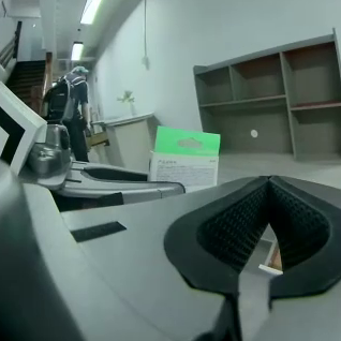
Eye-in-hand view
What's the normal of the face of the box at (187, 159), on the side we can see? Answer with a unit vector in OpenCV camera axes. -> [0.21, 0.20, -0.96]
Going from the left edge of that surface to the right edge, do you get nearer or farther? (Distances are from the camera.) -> farther
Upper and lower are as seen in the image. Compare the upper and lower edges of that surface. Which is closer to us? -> the upper edge
